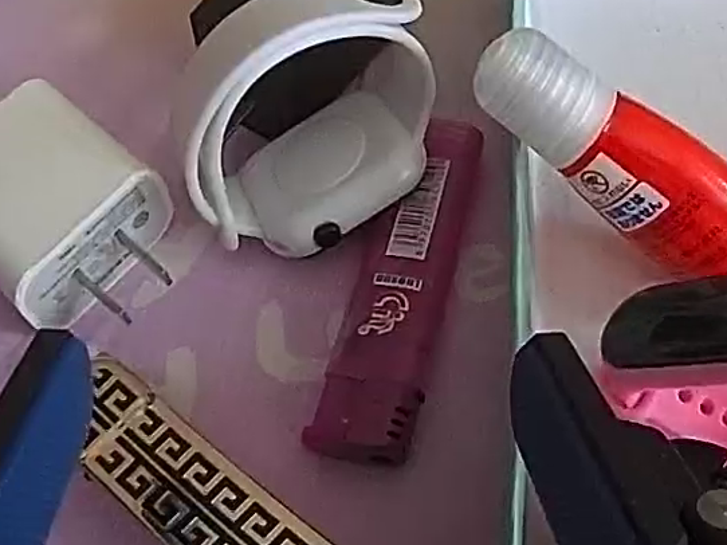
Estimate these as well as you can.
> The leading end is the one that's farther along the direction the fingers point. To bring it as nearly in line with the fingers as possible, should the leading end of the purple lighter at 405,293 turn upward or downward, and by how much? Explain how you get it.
Ends: upper 461,122; lower 344,461
Axis, lower to upper (right, down, forward): [0.32, -0.84, 0.44]
Fingers: [-0.08, -0.42, 0.90]
Result: turn it 39 degrees downward
